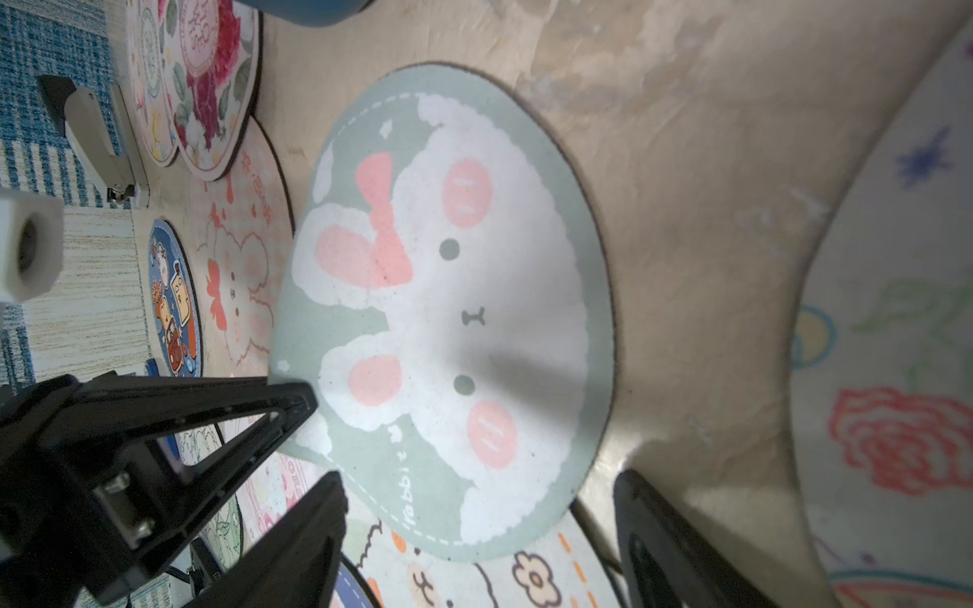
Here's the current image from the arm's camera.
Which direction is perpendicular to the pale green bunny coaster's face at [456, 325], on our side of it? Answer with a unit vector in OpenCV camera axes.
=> (-0.52, 0.11, -0.85)
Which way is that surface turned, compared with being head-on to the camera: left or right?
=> Left.
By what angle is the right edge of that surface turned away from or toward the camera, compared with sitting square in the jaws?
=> Toward by 32 degrees.
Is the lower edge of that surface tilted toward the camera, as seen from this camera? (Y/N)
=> N
